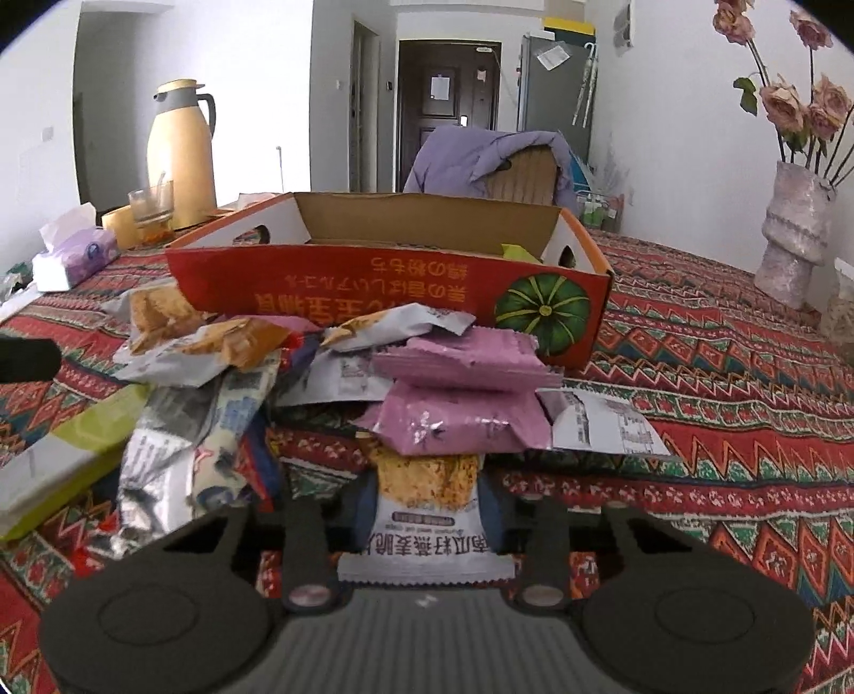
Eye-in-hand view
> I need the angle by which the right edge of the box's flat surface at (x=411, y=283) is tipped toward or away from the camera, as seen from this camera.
Toward the camera by 14°
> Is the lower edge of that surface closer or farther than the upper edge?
Farther
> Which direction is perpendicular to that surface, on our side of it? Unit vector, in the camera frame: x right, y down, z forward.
[-0.18, 0.53, -0.83]
